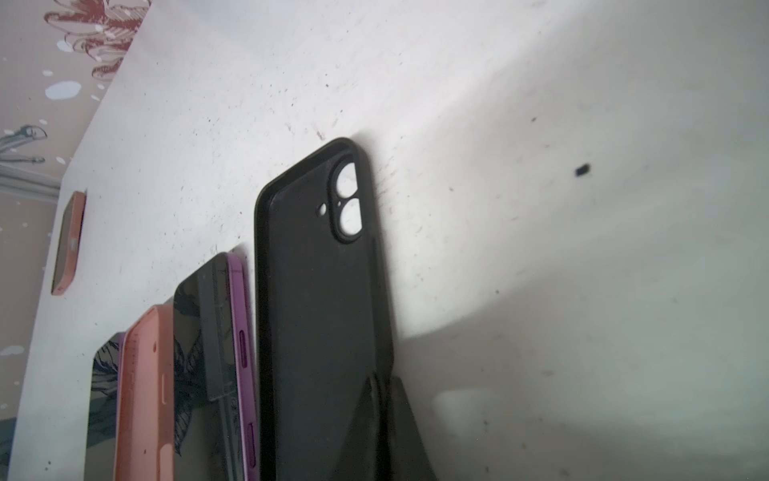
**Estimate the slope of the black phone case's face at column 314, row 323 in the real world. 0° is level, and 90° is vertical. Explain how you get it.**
Normal (right, down, forward): [-0.55, -0.14, -0.82]
Up: [-0.53, -0.17, -0.83]
Result: 2°

